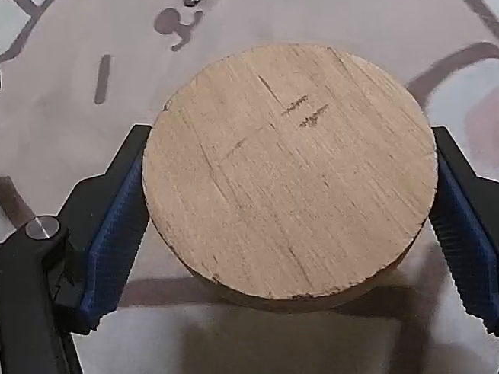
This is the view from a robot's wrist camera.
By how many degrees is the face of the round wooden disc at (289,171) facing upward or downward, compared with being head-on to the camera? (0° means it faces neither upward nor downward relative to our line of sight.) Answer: 26 degrees up
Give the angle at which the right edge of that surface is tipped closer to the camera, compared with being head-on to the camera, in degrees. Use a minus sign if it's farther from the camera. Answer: 4
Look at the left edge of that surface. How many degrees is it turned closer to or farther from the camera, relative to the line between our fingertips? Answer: 4 degrees farther
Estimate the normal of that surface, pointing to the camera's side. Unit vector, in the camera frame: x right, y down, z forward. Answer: (-0.14, -0.41, -0.90)
